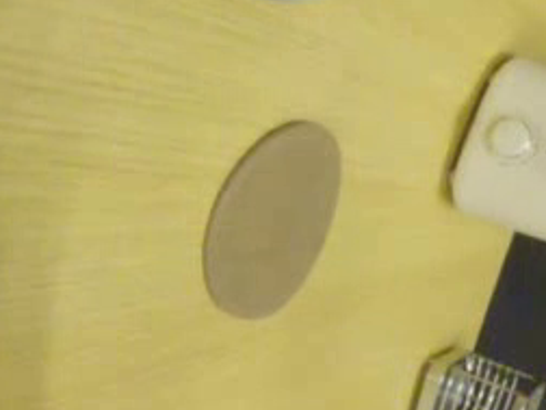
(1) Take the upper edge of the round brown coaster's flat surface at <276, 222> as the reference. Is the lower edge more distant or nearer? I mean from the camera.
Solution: more distant
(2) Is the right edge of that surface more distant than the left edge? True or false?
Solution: true
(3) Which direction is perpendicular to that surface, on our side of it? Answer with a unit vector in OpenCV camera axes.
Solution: x=0.79, y=0.32, z=-0.53
